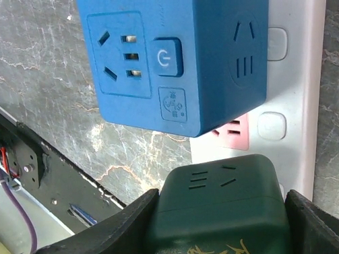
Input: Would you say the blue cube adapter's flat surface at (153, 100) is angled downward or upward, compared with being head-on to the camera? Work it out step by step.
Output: Normal (right, down, forward): x=-0.65, y=0.28, z=-0.71
Result: down
